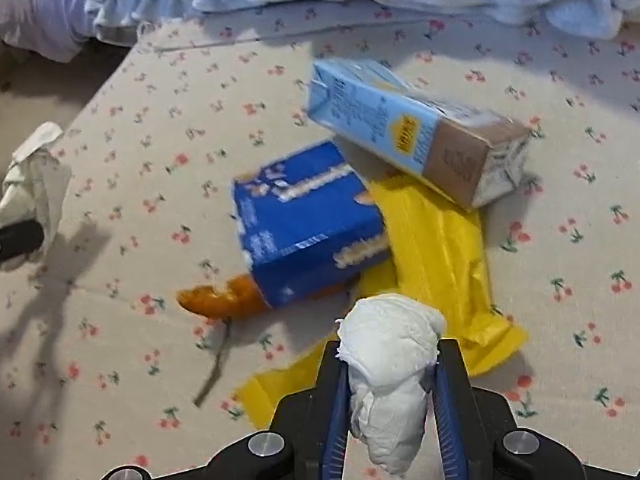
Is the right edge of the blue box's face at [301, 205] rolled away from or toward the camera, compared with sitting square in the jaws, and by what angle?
13 degrees toward

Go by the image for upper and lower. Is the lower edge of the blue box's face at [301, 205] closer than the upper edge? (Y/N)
Y

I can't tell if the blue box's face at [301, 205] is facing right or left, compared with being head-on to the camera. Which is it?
left

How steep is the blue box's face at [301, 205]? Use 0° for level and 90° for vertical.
18 degrees

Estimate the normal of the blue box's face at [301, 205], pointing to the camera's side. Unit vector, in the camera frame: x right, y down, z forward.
x=-0.31, y=-0.78, z=-0.55

